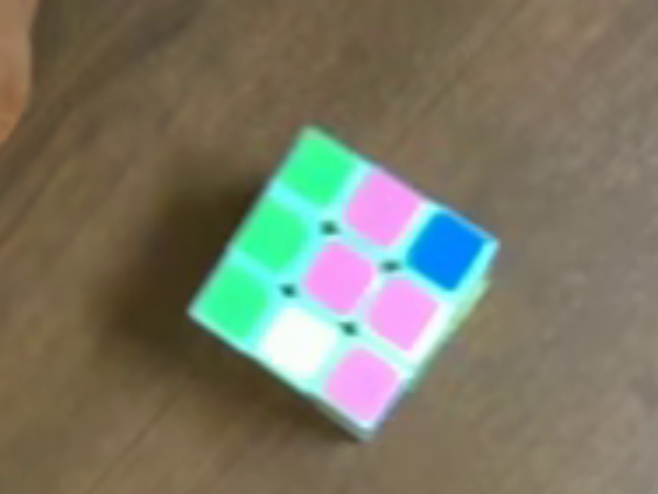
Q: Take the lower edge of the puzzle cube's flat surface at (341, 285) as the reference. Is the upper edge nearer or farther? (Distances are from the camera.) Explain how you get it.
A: Normal (right, down, forward): x=-0.08, y=-0.21, z=-0.98
Result: Farther
